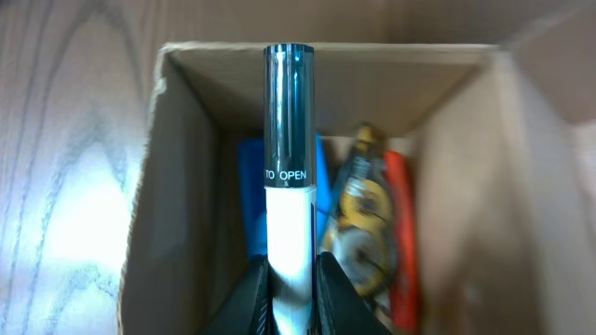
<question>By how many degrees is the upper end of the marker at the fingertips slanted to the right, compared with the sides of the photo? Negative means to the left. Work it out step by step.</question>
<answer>Ends: upper x=292, y=44; lower x=290, y=334
Result: 0</answer>
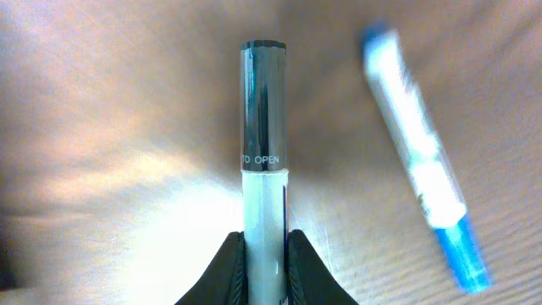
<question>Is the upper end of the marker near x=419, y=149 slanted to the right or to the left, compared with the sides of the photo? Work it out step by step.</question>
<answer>Ends: upper x=367, y=28; lower x=480, y=292
Result: left</answer>
